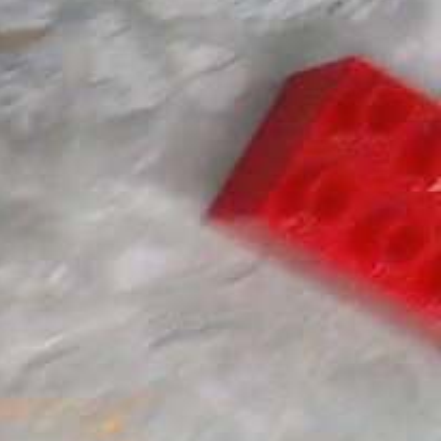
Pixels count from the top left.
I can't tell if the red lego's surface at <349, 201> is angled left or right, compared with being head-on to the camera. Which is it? right
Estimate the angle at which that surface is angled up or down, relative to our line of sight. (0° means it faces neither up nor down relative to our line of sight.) 0°
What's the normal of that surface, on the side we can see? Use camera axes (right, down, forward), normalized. [0.45, 0.01, -0.89]
